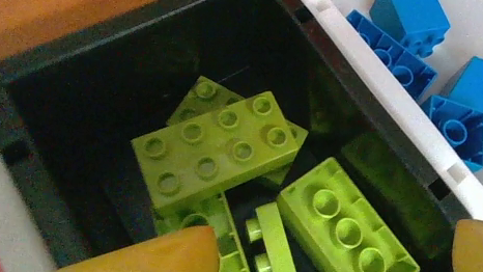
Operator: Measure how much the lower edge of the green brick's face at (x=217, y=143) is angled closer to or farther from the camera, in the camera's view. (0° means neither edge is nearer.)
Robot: closer to the camera by 16°
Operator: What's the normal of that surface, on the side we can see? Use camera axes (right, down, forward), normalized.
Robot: x=0.06, y=-0.29, z=-0.96
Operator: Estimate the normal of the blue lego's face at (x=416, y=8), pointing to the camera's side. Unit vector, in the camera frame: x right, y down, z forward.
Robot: x=0.00, y=-0.31, z=-0.95
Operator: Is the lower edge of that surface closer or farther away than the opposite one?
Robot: closer
